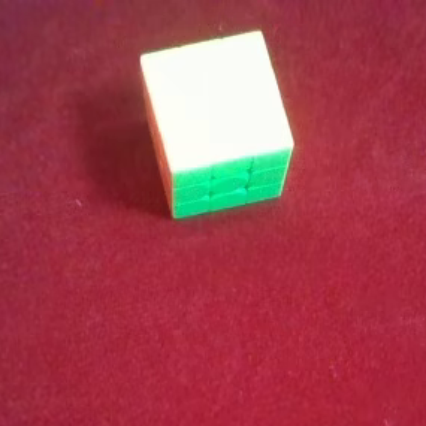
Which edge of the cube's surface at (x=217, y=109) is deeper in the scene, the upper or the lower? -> upper
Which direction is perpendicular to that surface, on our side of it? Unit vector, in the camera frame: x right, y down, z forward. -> [0.04, -0.36, -0.93]
